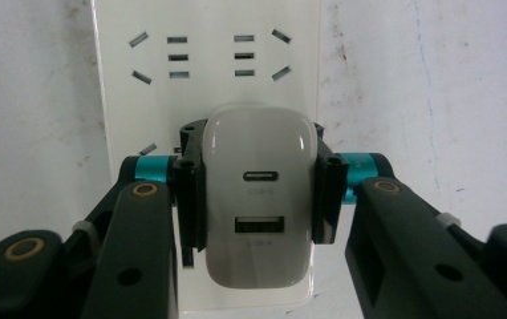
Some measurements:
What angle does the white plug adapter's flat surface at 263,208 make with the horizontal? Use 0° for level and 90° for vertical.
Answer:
2 deg
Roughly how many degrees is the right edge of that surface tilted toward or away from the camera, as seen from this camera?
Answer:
away by 8 deg
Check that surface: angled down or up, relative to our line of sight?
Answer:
down
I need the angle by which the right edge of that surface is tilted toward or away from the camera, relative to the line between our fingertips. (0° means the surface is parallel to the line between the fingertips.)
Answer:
0 deg
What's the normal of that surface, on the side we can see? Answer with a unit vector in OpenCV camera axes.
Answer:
[0.10, 0.19, -0.98]
